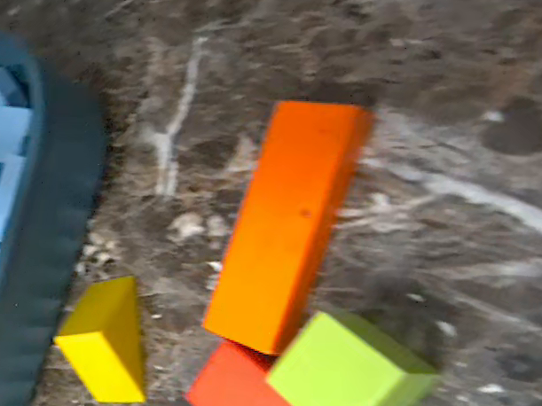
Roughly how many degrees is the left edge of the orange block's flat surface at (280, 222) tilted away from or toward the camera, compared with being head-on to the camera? away by 26°
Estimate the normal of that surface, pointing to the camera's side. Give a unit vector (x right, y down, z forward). x=-0.45, y=-0.17, z=-0.88
